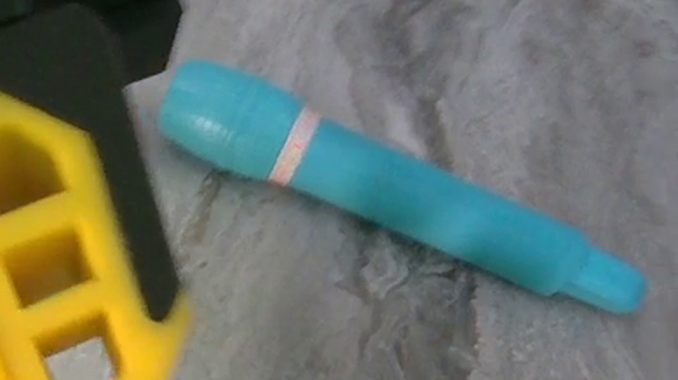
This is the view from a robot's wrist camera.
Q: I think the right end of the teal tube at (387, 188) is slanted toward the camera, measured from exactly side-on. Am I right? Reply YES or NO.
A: NO
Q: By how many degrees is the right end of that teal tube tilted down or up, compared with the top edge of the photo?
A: Down by 24 degrees
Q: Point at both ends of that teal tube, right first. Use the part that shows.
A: (641, 300) and (167, 92)
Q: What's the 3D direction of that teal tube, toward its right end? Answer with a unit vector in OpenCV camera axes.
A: [0.90, 0.43, 0.10]
